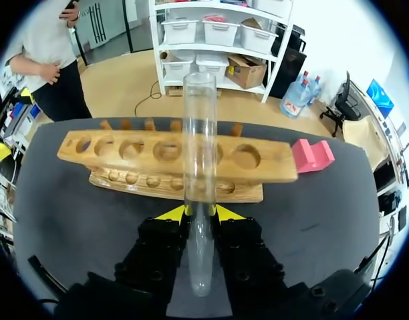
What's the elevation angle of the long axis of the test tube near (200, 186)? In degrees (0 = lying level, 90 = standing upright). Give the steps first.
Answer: Ends: upper (201, 72); lower (201, 296)
Axis, lower to upper (right, down, forward): [0.01, -1.00, 0.01]
Up: [0.06, -0.46, -0.89]
Result: 27°
